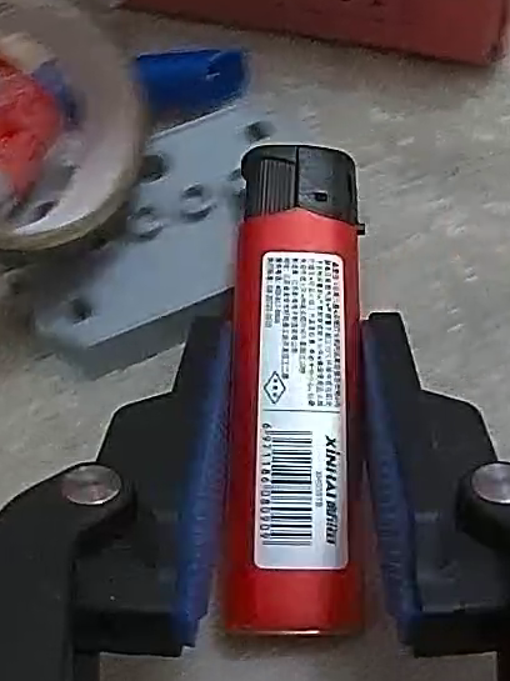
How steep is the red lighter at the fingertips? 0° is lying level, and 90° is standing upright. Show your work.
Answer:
Ends: upper (294, 145); lower (296, 633)
Axis, lower to upper (right, down, forward): x=0.02, y=-0.96, z=0.26
Up: x=-0.08, y=-0.46, z=-0.89
Result: 12°.
